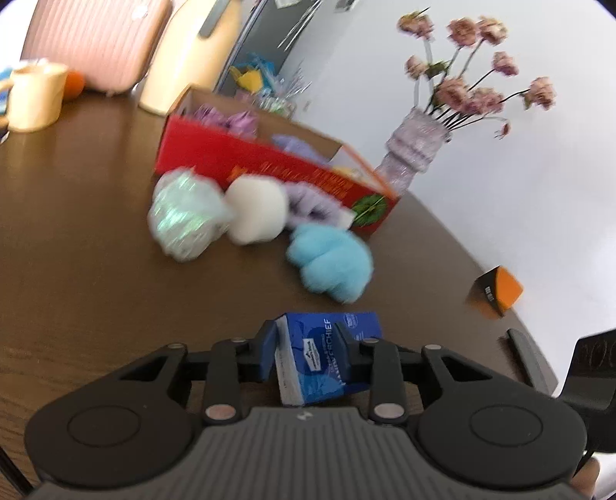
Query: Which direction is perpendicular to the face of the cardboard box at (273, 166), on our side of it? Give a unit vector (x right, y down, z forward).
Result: x=0.24, y=0.68, z=-0.69
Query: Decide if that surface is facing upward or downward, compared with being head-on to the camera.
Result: Down.
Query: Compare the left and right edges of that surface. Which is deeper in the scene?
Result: Right.
